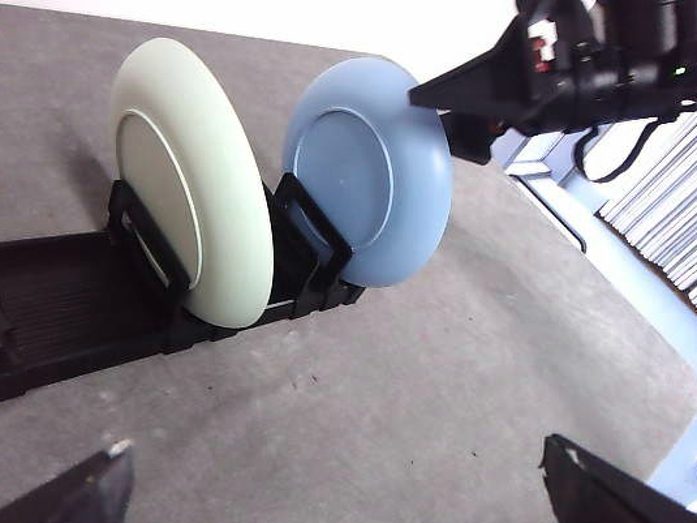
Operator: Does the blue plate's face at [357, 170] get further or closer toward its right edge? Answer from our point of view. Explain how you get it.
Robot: Normal (right, down, forward): x=-0.73, y=0.18, z=-0.66
Result: closer
